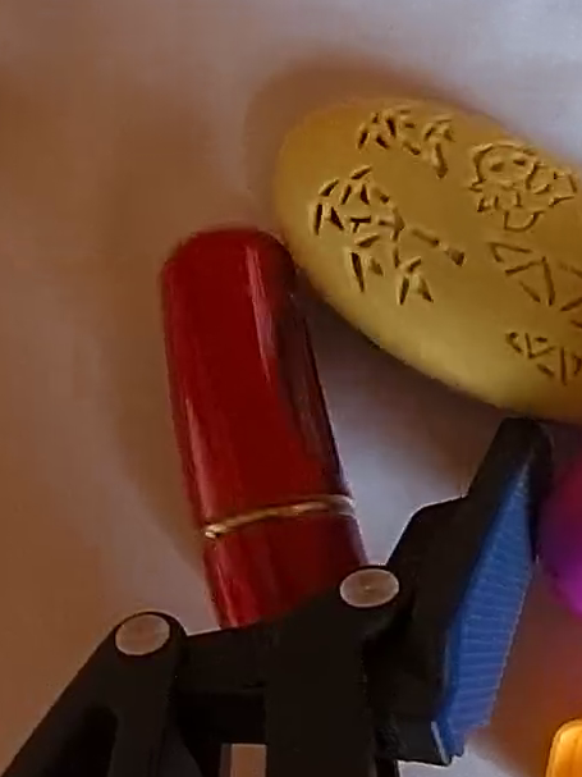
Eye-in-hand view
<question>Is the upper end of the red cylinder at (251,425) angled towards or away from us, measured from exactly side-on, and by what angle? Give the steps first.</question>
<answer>Ends: upper (224,229); lower (297,617)
Axis, lower to upper (right, down, forward): x=-0.17, y=-0.94, z=0.30
Result: Away by 16 degrees</answer>
